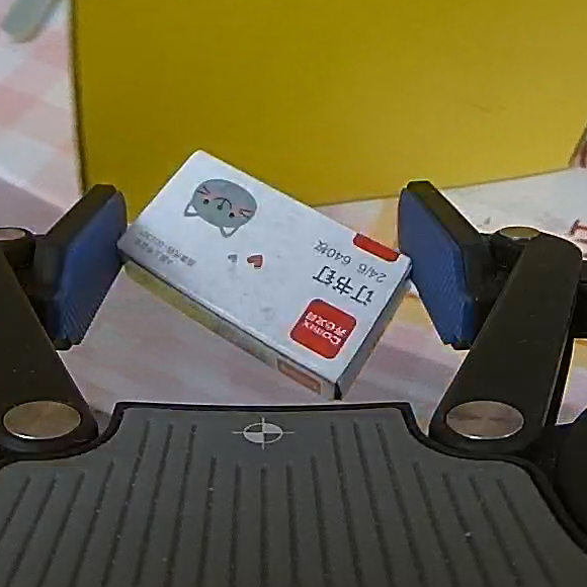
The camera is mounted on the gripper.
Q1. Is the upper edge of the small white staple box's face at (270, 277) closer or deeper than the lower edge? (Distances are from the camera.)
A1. deeper

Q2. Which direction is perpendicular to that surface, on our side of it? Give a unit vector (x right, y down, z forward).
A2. x=0.01, y=-0.42, z=-0.91

